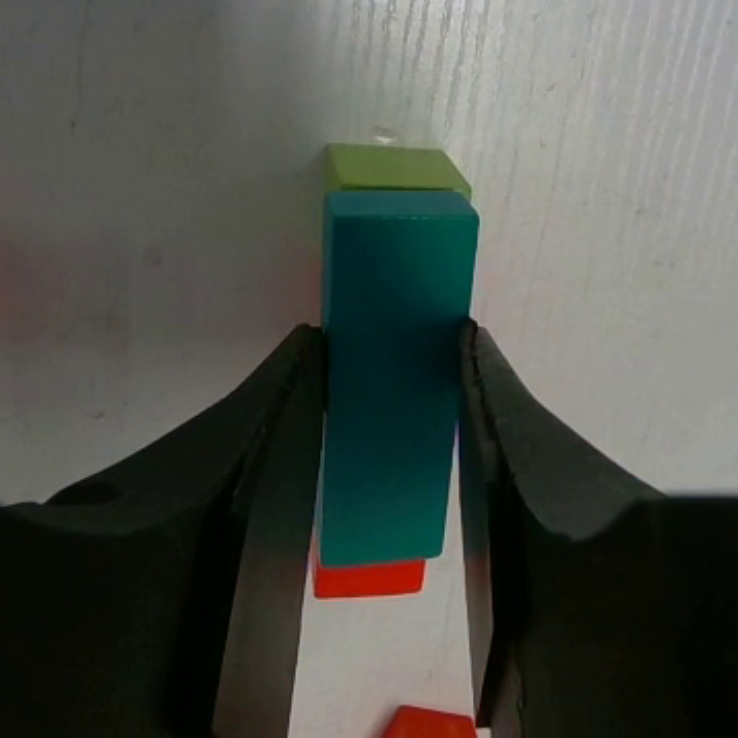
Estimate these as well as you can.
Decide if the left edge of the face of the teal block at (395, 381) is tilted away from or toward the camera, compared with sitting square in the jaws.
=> Toward the camera
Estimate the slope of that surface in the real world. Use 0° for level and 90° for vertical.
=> 2°
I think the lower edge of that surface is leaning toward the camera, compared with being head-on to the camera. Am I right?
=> No
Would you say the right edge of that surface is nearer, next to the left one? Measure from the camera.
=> No
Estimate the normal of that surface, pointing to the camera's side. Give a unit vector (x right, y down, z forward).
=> (0.16, 0.50, -0.85)
